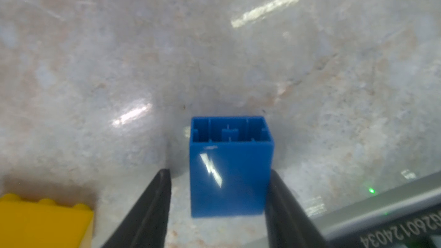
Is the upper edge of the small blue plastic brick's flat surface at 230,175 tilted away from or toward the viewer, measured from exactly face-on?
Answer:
Toward
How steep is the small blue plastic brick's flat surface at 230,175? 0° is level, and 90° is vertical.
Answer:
6°
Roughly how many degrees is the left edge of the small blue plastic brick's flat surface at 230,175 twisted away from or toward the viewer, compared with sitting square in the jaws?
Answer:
2° toward
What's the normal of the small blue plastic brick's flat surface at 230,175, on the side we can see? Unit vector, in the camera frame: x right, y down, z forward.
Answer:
(0.05, 0.53, -0.85)
